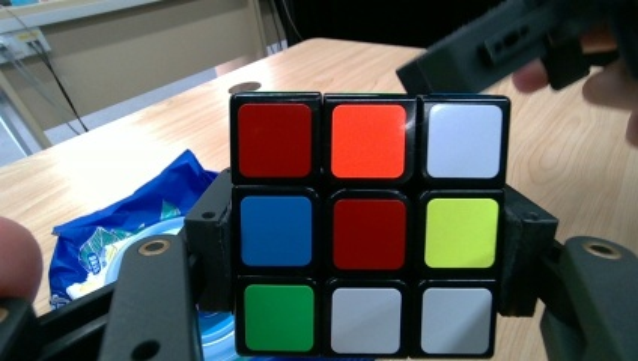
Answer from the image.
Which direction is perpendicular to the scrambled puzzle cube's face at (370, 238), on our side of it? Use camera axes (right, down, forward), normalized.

x=-0.03, y=0.09, z=-1.00

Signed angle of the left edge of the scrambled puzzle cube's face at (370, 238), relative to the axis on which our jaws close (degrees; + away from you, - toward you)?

2

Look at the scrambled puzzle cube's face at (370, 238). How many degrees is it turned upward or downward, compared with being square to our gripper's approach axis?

Upward by 12 degrees.

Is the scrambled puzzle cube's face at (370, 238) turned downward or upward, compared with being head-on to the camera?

Downward.

